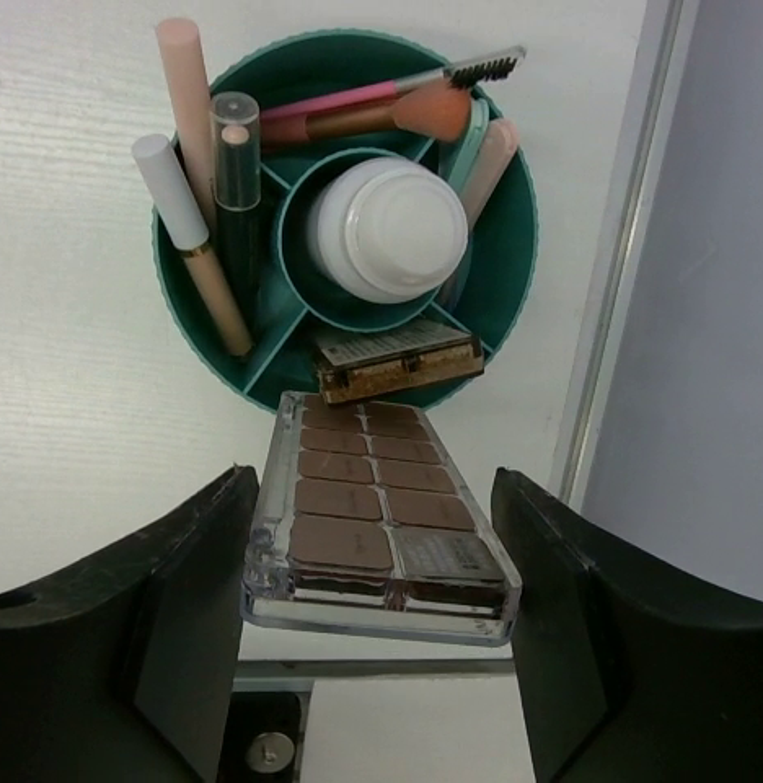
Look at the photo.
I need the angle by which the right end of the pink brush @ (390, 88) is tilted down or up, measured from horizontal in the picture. 12° up
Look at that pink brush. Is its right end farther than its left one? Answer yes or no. No
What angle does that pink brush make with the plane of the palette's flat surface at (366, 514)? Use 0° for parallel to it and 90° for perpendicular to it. 12°
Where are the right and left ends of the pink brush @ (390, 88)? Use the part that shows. (525, 59) and (261, 117)
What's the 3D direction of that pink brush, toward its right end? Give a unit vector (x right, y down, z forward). [0.89, 0.02, -0.45]
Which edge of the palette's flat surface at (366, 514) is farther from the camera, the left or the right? The right edge
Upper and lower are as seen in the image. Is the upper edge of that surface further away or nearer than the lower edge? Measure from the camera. Further away
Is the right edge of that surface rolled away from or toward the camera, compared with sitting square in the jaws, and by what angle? 8° away from the camera
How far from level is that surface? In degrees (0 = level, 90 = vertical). 89°
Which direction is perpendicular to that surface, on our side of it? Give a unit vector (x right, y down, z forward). [0.13, -0.96, -0.24]
